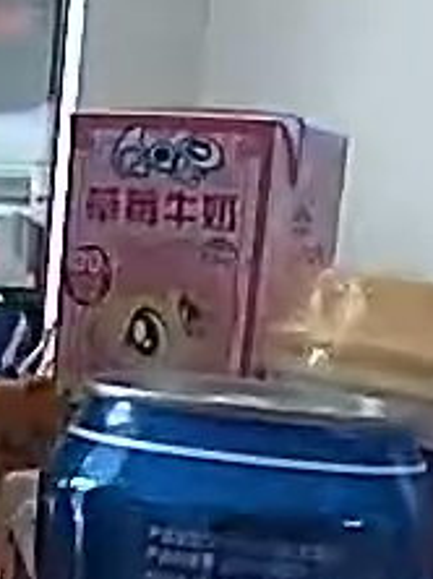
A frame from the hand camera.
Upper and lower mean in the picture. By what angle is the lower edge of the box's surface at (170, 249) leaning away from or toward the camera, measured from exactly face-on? toward by 3°
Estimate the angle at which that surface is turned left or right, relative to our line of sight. left by 28°
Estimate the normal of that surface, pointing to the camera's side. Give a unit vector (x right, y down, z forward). [-0.45, -0.03, -0.89]
